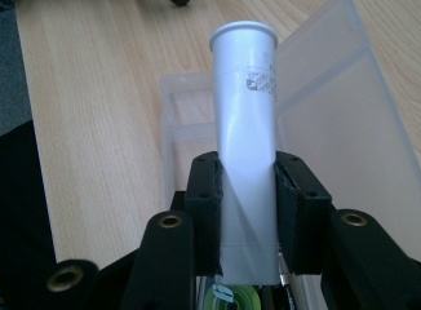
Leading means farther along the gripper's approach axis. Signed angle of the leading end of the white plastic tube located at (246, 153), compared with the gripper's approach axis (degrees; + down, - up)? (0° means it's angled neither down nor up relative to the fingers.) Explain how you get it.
Ends: upper (242, 20); lower (250, 284)
Axis, lower to upper (right, down, forward): x=-0.01, y=-0.99, z=0.13
Fingers: x=0.03, y=-0.31, z=0.95
Result: -65

